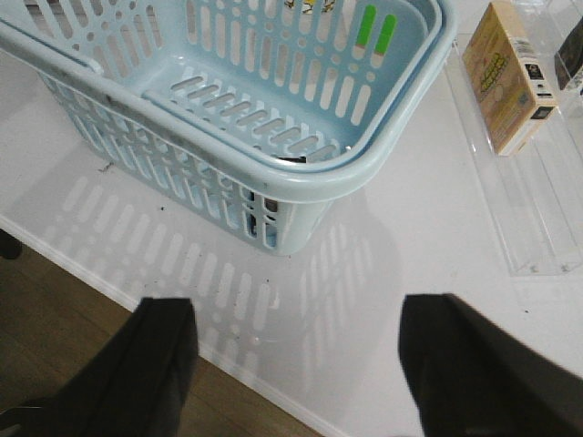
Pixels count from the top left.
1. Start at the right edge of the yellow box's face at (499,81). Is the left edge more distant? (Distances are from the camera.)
Yes.
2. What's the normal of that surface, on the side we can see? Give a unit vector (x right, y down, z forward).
[-0.99, 0.02, -0.13]
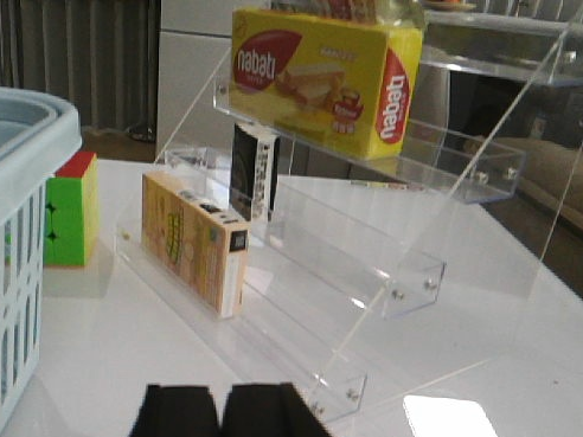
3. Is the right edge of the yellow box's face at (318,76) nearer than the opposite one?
Yes.
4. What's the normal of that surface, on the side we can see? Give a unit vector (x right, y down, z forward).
[-0.77, 0.16, -0.62]
